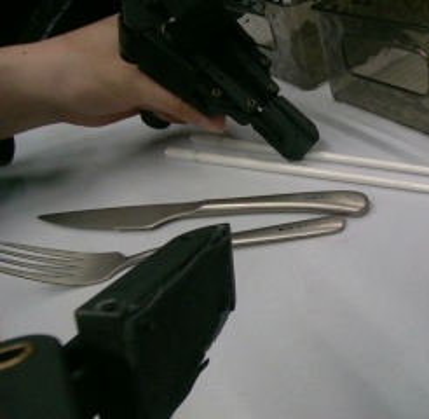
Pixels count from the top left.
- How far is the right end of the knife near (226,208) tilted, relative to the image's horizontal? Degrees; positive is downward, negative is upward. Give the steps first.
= Ends: right (368,196); left (39,224)
Result: -5
